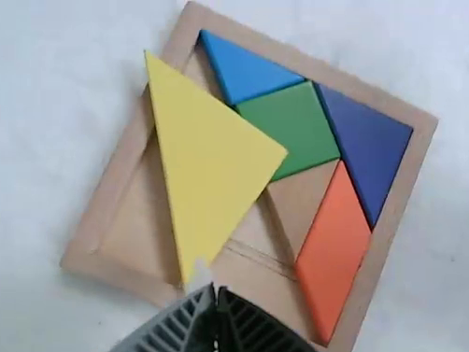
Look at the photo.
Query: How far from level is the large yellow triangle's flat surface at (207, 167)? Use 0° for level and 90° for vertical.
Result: 2 deg.
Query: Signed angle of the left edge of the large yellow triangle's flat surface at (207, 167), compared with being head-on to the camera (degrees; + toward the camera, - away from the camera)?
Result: 4
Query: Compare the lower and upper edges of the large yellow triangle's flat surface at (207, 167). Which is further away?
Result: The upper edge.
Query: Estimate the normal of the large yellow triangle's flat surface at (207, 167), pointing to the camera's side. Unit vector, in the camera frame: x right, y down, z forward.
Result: [0.14, -0.19, -0.97]
